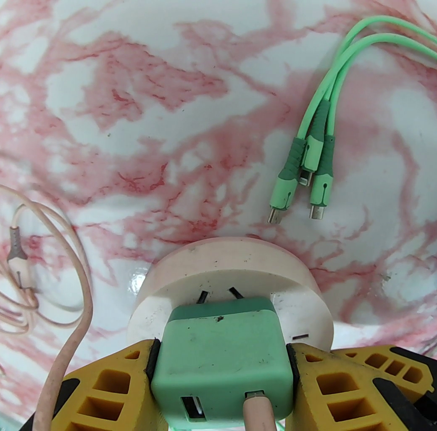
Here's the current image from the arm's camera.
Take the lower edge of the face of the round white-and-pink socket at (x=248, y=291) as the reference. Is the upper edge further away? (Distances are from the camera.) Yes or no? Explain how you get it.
Normal (right, down, forward): x=0.02, y=0.34, z=-0.94
Result: no
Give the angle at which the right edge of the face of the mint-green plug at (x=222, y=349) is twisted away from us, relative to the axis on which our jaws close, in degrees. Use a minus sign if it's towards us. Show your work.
Normal (right, down, forward): x=-0.13, y=-0.96, z=-0.25
Line between the fingertips: x=1.00, y=0.00, z=0.03
Result: -8
